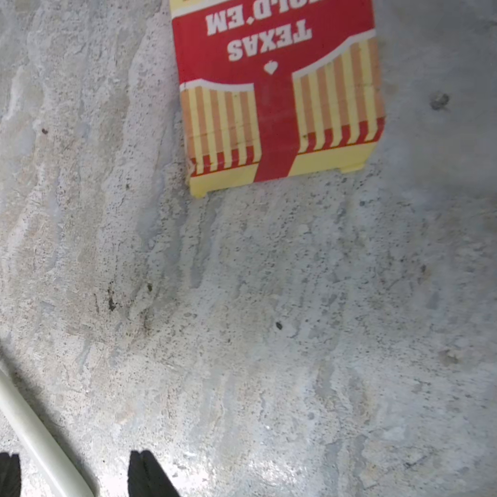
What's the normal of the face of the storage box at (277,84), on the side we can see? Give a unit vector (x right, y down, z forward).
x=0.18, y=-0.04, z=-0.98
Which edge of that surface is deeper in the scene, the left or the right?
right
